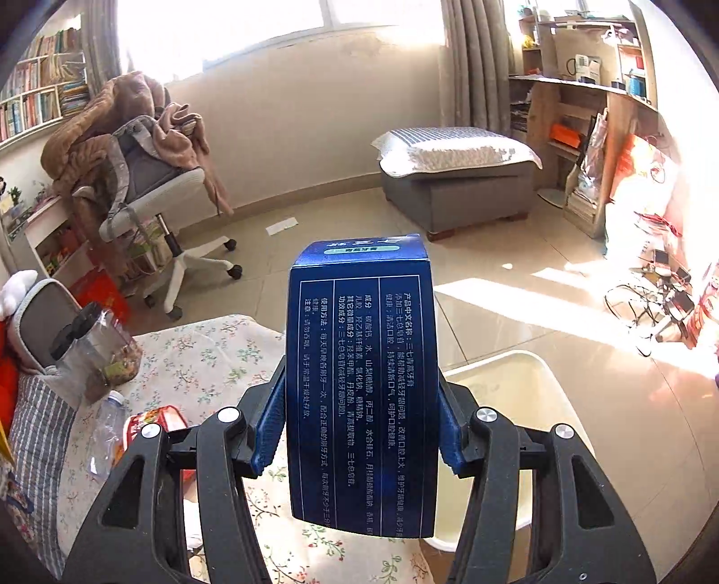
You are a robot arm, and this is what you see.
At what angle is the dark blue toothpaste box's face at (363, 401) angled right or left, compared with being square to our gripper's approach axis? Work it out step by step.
Normal (right, down, forward): (-0.14, -0.24, -0.96)
Fingers: (0.00, -0.25, 0.97)
Result: left by 9°
